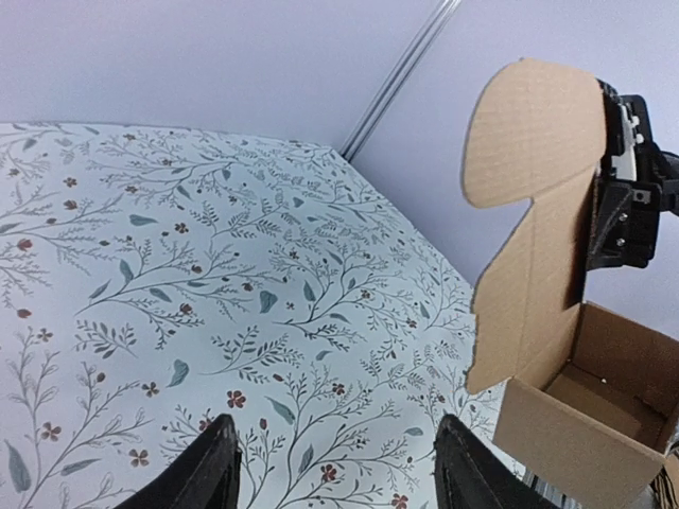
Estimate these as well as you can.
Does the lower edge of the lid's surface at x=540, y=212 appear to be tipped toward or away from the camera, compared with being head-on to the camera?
Away
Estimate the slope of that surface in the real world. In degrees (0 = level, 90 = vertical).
58 degrees
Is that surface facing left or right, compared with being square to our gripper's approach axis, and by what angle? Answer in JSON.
{"direction": "right", "degrees": 33}
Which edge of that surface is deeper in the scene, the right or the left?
The right edge
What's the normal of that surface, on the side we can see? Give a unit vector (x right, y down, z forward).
(0.54, 0.24, -0.81)
